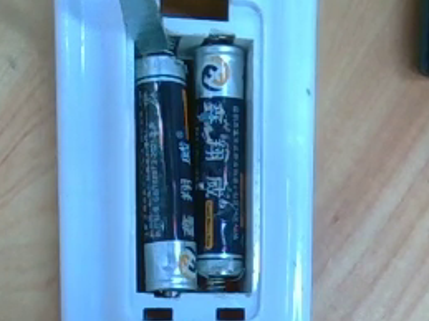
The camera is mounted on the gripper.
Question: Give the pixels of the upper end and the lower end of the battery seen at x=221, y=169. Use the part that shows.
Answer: x=221, y=36 and x=222, y=290

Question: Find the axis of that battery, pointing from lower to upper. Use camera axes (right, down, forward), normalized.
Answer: x=-0.01, y=-0.98, z=0.17

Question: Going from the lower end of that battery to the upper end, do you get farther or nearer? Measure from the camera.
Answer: farther

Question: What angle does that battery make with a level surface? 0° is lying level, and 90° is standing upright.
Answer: 2°

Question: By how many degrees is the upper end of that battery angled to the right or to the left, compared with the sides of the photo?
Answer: 0°

